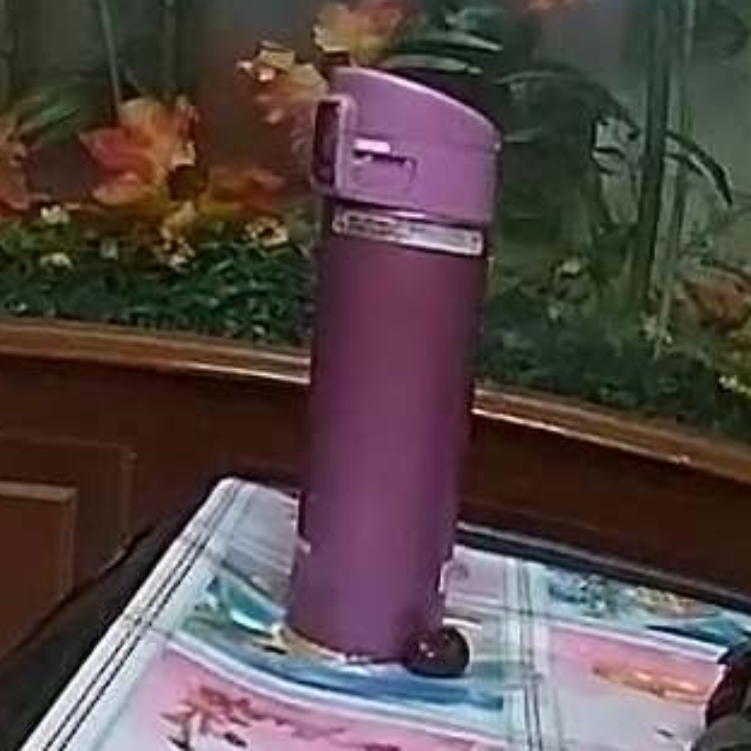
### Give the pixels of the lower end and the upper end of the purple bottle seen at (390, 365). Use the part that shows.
(363, 660) and (402, 74)

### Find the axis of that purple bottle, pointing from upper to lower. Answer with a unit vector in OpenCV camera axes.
[-0.10, 0.98, 0.16]

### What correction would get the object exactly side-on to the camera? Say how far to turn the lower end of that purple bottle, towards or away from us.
turn it 9° towards us

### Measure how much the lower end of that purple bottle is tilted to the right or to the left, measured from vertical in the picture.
4° left

